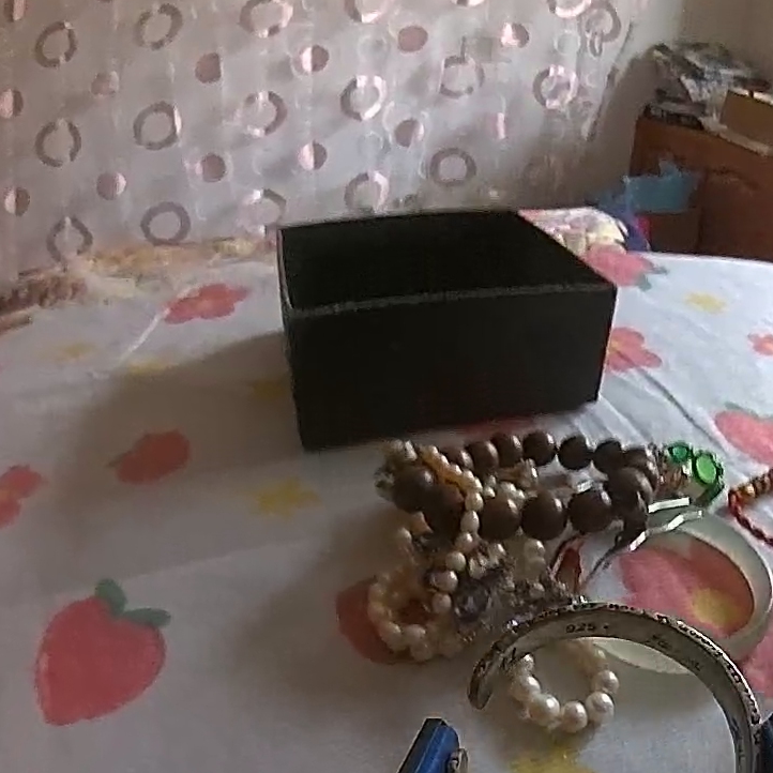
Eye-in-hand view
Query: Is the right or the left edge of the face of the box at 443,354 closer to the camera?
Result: left
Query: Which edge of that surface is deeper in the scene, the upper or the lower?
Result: lower
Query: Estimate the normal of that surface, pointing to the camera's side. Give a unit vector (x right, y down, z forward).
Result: x=0.21, y=0.48, z=-0.85
